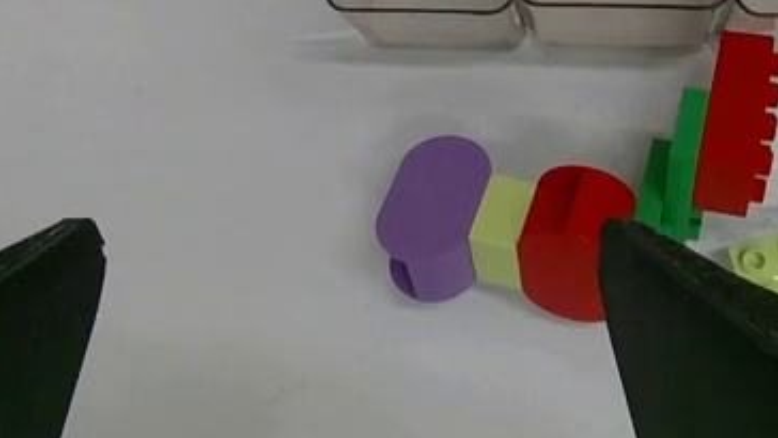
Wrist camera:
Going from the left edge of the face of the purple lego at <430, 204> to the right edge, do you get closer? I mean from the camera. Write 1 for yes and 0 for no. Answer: 1
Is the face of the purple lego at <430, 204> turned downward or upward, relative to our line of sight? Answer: Up
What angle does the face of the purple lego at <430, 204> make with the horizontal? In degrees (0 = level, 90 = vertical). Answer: 28 deg
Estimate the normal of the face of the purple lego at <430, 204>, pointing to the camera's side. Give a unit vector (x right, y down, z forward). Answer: x=-0.20, y=-0.53, z=-0.82
